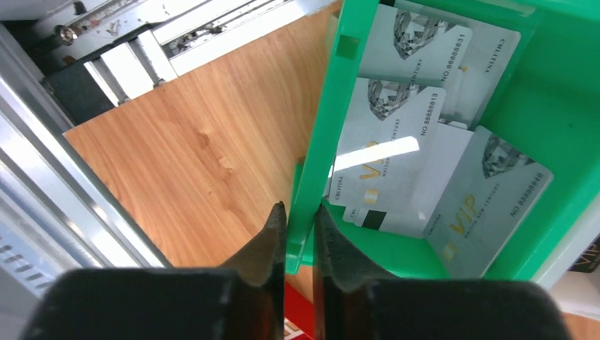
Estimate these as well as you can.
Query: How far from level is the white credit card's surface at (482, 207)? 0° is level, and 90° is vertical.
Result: 82°
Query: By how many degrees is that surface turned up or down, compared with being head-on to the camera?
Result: 6° up
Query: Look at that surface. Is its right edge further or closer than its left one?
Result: closer
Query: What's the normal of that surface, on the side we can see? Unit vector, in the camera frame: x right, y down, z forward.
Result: [-0.98, -0.12, -0.18]
